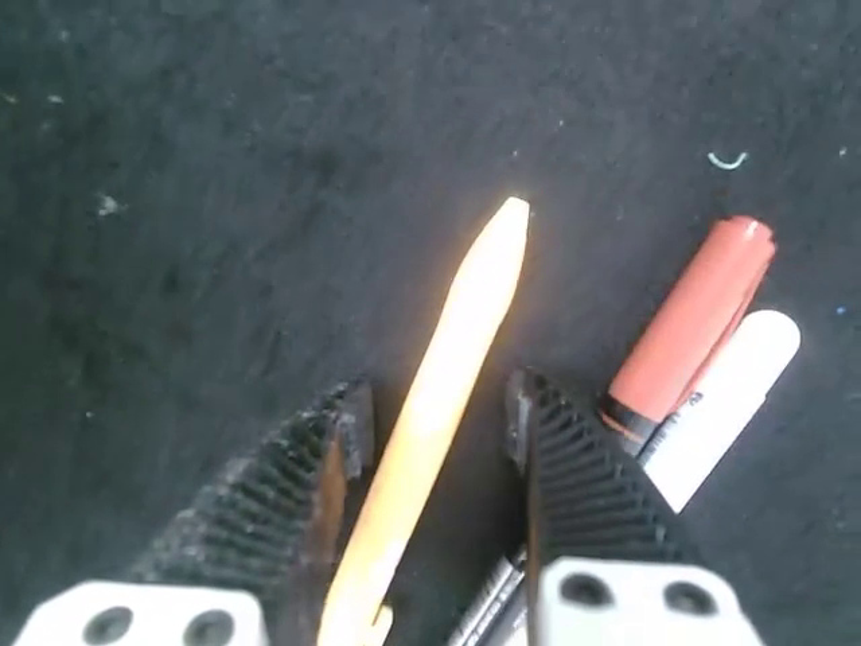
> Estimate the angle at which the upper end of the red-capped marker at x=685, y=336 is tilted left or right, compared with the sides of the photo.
34° right
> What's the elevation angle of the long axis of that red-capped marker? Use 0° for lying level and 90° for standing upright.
1°
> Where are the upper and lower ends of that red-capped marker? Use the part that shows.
x=762, y=223 and x=613, y=441
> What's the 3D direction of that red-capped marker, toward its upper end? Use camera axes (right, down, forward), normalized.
x=0.51, y=-0.84, z=-0.15
